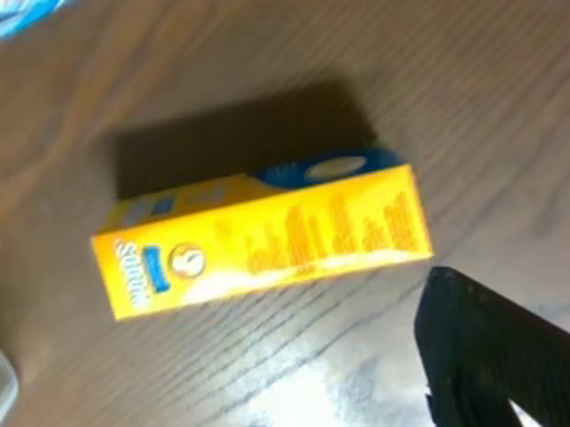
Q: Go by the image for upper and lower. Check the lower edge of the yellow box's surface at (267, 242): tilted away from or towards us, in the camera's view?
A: Away.
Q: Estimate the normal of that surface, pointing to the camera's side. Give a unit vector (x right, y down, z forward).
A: (0.01, 0.26, -0.97)
